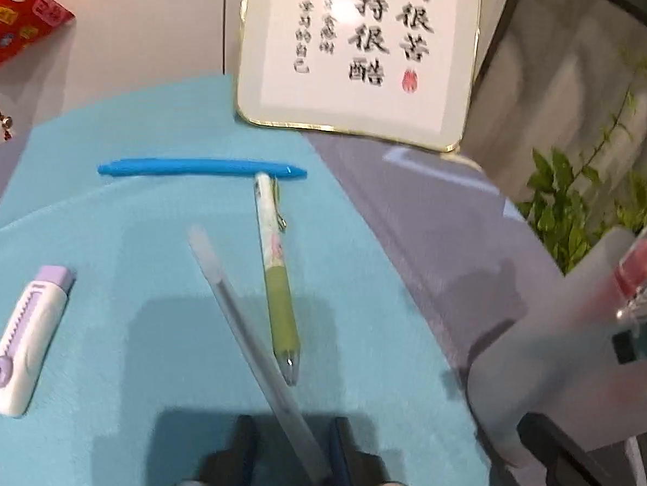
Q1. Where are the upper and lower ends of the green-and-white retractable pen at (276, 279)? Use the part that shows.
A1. (262, 173) and (291, 385)

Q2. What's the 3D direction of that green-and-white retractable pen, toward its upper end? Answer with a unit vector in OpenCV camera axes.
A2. [-0.18, -0.75, 0.64]

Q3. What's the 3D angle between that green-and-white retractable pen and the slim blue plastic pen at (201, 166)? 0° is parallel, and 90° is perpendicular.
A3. 80 degrees.

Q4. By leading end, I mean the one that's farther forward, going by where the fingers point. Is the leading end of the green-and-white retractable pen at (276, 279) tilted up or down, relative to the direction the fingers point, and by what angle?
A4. 51 degrees up.

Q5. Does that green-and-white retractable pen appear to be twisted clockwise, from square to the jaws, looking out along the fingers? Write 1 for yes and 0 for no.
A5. 0

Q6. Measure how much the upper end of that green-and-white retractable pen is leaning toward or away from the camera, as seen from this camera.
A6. 39 degrees away from the camera.

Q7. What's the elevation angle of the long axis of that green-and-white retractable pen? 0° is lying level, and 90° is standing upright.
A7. 1 degree.

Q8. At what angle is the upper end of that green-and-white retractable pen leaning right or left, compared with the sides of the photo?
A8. 8 degrees left.

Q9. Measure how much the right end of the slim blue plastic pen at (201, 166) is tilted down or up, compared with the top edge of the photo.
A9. 1 degree down.

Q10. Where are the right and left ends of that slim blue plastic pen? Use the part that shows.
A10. (307, 174) and (97, 170)

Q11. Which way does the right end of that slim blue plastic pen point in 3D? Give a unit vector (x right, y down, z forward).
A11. [0.98, 0.12, 0.15]

